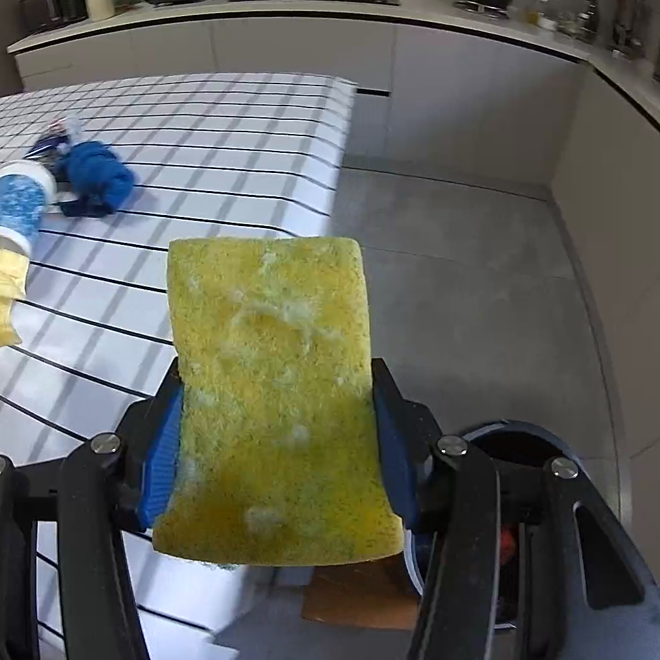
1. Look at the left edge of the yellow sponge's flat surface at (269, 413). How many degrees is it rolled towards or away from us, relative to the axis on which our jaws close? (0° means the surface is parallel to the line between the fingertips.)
2° away
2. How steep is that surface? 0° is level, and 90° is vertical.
16°
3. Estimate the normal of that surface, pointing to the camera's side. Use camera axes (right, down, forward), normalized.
(0.10, -0.32, -0.94)
